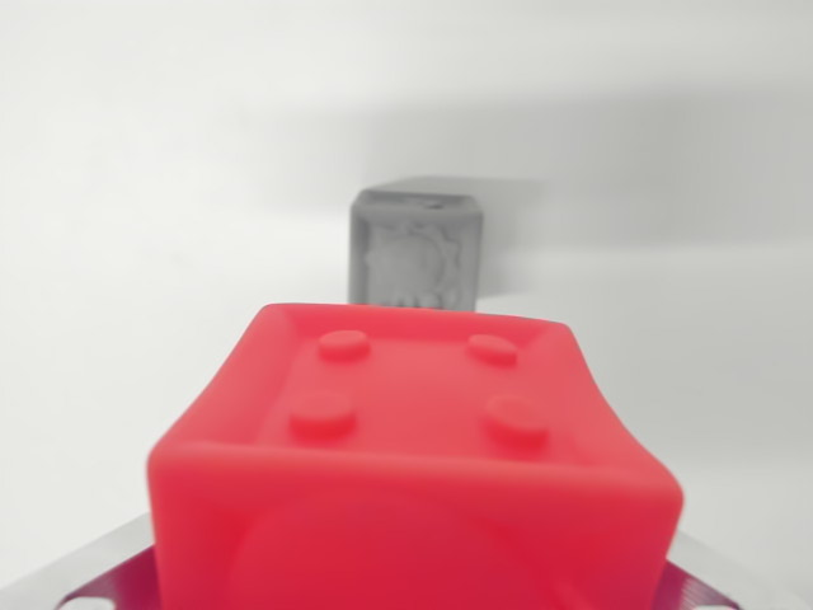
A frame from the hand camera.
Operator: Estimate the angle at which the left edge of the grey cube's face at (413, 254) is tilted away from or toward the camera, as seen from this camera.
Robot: 1° away
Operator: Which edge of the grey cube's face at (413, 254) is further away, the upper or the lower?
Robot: lower
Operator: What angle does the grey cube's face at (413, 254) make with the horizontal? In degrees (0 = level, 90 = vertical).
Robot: 1°
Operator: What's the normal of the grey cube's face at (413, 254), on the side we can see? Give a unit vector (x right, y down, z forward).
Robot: [-0.03, 0.27, -0.96]
